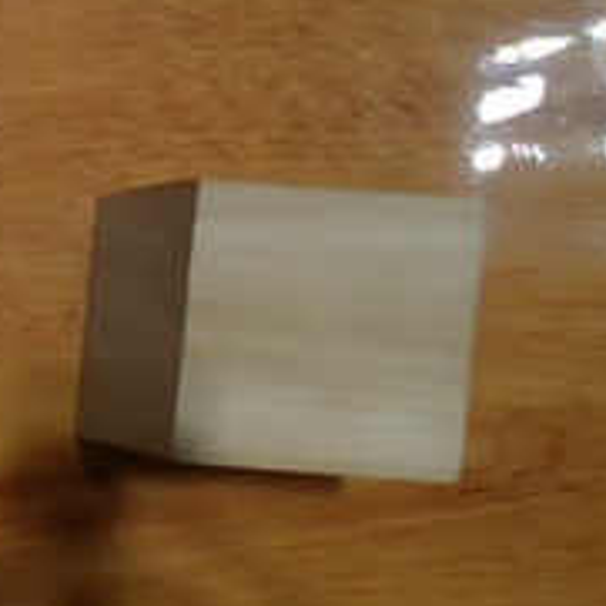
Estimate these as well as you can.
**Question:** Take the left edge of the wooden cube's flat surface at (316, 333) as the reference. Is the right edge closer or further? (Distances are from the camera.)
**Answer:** further

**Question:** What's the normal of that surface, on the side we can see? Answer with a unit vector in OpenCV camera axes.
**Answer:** x=0.46, y=0.00, z=-0.89

